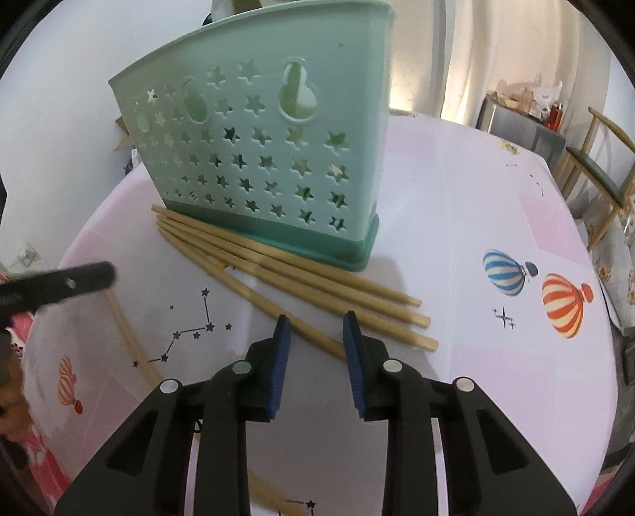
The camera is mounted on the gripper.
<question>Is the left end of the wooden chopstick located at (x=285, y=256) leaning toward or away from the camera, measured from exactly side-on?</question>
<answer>Away</answer>
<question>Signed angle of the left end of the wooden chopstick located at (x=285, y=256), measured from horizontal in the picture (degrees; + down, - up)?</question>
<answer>-20</answer>
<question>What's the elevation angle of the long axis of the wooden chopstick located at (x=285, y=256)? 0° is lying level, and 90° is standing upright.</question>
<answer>4 deg</answer>
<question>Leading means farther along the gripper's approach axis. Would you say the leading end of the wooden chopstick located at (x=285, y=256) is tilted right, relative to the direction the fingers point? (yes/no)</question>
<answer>No</answer>
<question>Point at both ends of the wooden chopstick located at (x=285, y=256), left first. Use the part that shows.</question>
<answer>(x=151, y=207) and (x=420, y=305)</answer>
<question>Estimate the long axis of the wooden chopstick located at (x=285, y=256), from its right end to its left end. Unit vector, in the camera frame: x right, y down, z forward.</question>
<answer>(-0.92, -0.32, 0.22)</answer>
